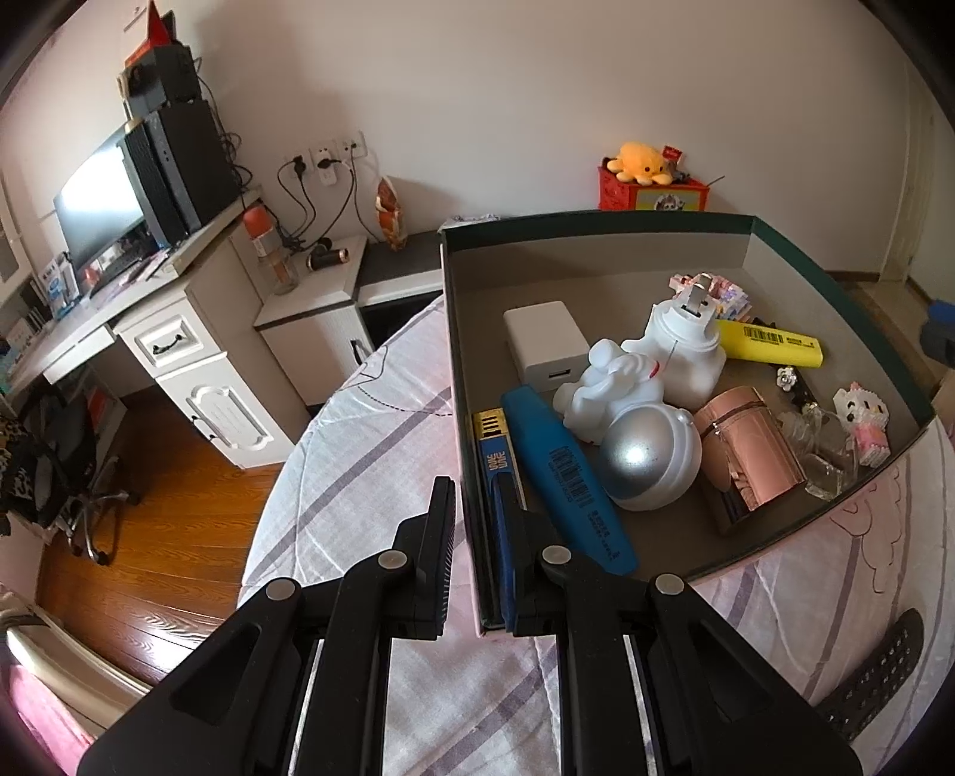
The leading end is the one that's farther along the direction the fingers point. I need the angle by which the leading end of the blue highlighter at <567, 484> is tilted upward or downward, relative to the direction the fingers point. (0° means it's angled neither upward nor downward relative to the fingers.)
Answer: 36° upward.
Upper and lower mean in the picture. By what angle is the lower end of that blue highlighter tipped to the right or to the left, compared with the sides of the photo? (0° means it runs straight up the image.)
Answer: 30° to the right.
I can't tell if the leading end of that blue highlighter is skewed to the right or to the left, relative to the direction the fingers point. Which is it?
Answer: To the left.
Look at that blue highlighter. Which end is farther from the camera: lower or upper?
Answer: The upper end.
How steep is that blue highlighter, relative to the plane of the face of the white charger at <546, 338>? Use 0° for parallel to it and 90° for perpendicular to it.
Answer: 5°.
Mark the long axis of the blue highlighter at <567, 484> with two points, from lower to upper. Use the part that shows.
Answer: <621, 579> and <510, 389>
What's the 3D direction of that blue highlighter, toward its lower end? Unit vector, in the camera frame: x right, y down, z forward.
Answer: [0.40, 0.72, -0.57]
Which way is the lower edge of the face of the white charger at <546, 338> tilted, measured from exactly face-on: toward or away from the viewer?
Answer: Toward the viewer.
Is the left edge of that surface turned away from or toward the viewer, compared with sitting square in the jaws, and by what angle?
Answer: 10° away from the viewer.
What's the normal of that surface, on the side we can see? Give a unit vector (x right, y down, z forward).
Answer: [-0.14, -0.64, -0.75]
